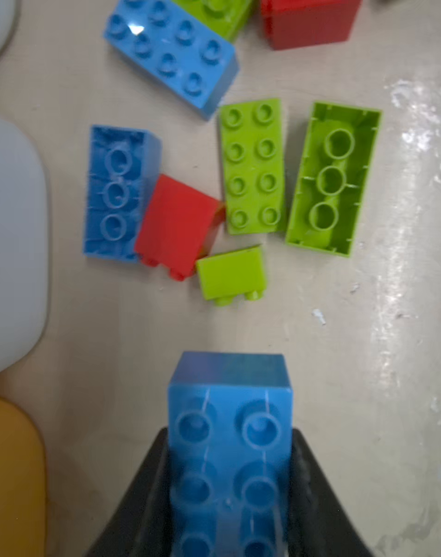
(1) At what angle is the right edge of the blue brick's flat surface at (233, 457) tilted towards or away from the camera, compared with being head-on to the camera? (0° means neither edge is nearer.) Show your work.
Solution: Normal (right, down, forward): x=-0.09, y=0.05, z=-0.99
Result: 3° towards.
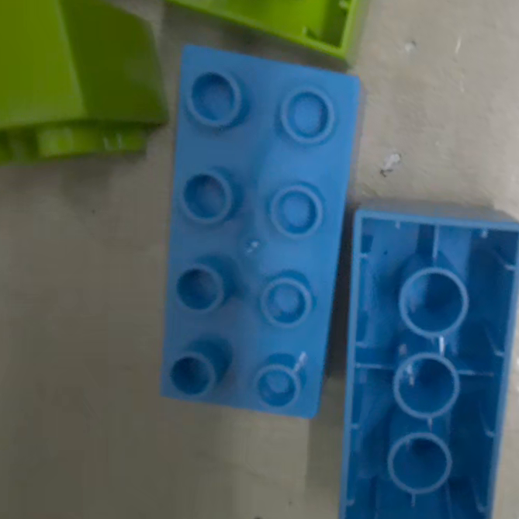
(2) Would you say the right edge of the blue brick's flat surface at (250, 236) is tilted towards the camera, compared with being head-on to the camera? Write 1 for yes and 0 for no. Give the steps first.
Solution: Normal (right, down, forward): x=-0.25, y=0.19, z=-0.95
Result: 1
